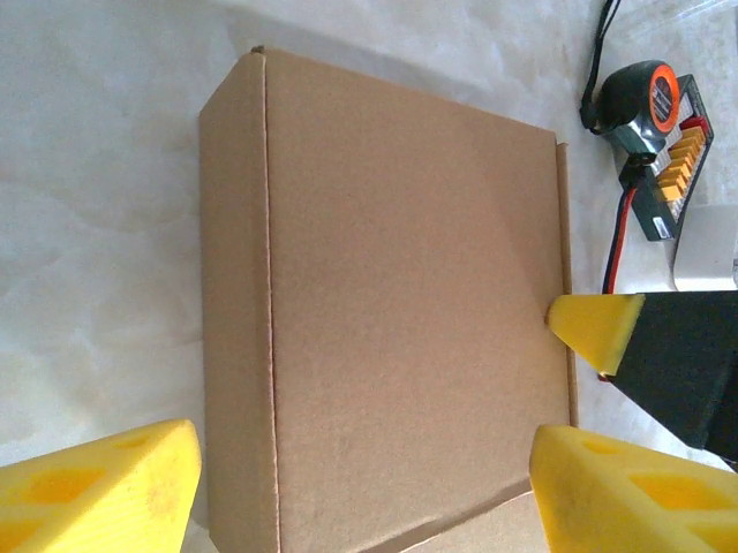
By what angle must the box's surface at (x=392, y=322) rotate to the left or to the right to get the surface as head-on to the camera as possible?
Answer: turn it left by 40 deg
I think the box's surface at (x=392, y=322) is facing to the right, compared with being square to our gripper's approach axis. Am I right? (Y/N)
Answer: Y
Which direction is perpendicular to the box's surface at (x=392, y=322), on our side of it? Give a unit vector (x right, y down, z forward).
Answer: [0.60, -0.04, -0.80]
